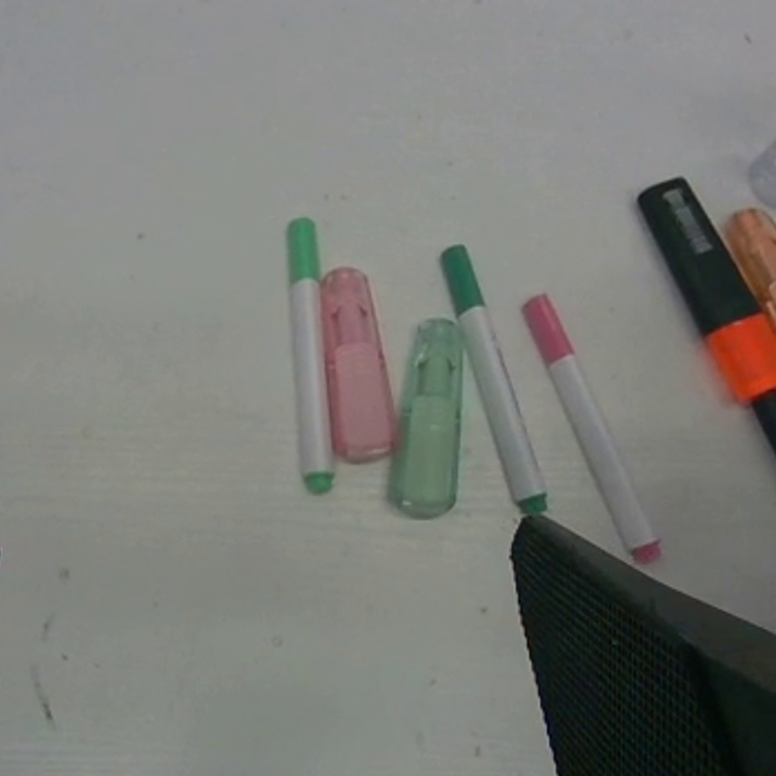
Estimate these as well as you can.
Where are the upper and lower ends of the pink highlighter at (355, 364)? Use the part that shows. (342, 267) and (368, 460)
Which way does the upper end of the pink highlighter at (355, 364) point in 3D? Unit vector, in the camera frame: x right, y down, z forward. [-0.14, -0.94, 0.32]
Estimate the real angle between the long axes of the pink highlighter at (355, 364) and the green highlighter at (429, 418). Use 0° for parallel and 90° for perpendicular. 14 degrees
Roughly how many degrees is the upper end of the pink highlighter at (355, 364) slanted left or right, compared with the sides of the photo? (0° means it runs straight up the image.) 8 degrees left
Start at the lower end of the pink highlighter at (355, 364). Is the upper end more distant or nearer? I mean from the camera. more distant
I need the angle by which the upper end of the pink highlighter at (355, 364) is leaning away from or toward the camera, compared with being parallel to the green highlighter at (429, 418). 0 degrees
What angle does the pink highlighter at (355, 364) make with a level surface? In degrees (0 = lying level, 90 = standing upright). 4 degrees
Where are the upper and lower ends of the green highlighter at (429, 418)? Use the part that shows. (439, 318) and (420, 517)
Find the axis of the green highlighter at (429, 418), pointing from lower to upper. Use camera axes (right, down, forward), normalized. [0.10, -0.94, 0.33]
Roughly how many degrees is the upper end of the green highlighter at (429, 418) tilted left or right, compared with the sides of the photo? 5 degrees right
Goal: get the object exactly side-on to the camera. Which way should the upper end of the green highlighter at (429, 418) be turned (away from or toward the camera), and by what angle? turn it 18 degrees toward the camera
